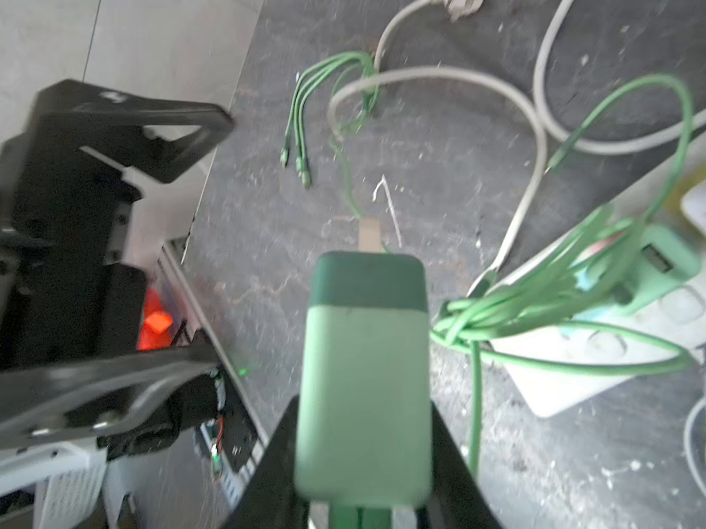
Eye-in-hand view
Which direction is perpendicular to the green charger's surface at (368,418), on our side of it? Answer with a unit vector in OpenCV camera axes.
[0.03, -0.18, -0.98]
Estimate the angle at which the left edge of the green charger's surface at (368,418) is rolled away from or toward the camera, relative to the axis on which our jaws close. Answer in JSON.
{"direction": "toward", "degrees": 3}
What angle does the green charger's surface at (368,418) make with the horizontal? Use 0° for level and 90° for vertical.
45°
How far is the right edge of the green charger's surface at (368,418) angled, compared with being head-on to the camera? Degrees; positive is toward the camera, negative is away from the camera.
-4
